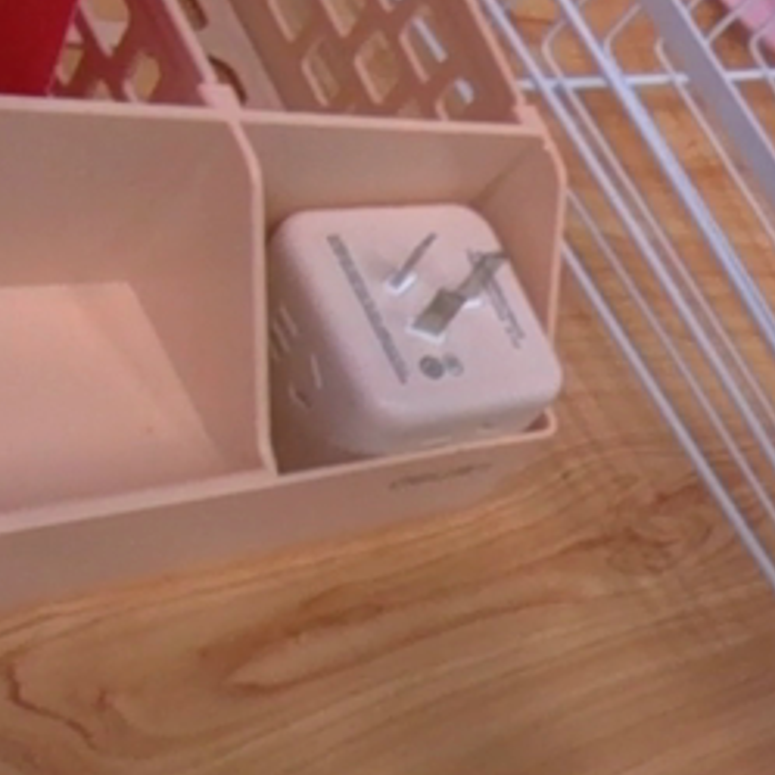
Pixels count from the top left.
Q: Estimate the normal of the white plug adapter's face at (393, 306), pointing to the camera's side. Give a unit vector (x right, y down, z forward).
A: x=0.38, y=-0.46, z=-0.80
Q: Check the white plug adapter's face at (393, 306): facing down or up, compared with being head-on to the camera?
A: Up.
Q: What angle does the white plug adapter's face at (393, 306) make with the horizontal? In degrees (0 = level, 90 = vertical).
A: 4 degrees.
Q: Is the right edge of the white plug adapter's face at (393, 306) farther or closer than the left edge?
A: Farther.
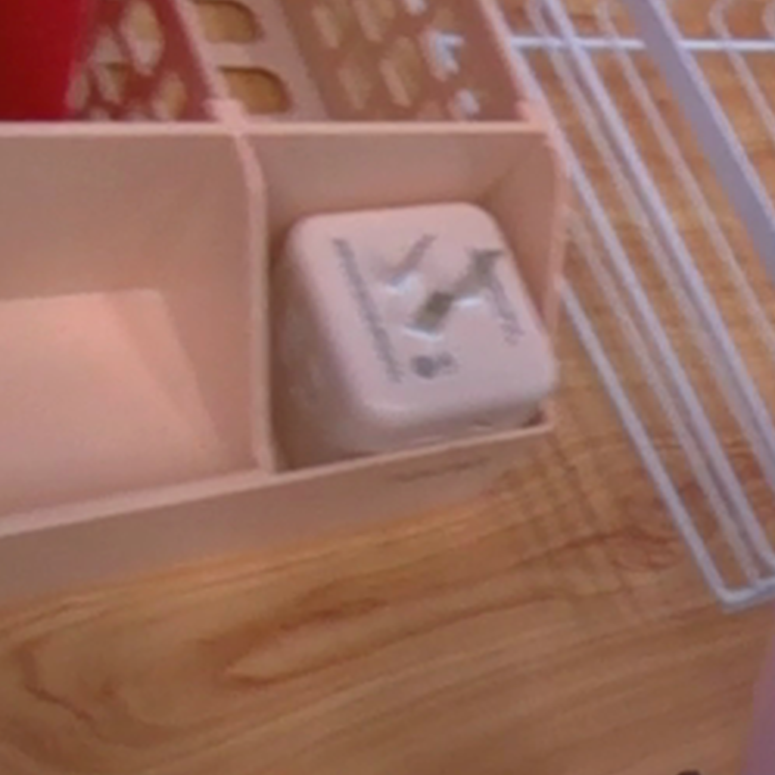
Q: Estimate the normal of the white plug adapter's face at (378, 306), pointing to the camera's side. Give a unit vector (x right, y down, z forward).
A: x=0.31, y=-0.43, z=-0.85
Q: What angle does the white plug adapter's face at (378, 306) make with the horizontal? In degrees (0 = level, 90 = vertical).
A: 5 degrees.
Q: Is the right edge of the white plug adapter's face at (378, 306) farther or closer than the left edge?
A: Farther.
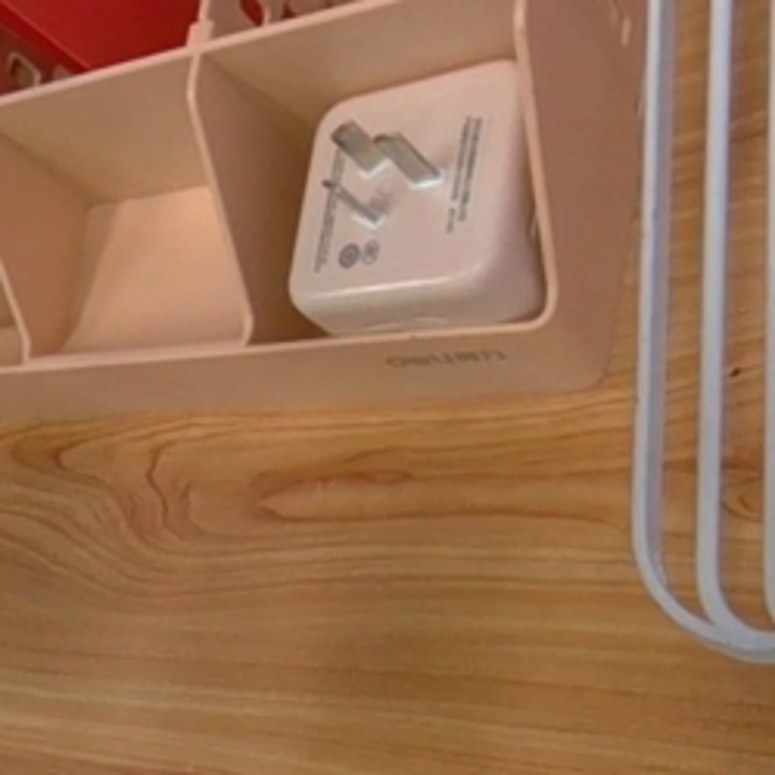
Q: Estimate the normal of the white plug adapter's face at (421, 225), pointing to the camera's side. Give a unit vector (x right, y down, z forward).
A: x=-0.48, y=-0.30, z=-0.82
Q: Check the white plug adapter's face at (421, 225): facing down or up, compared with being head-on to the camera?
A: Up.
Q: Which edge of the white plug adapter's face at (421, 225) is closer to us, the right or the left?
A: Right.
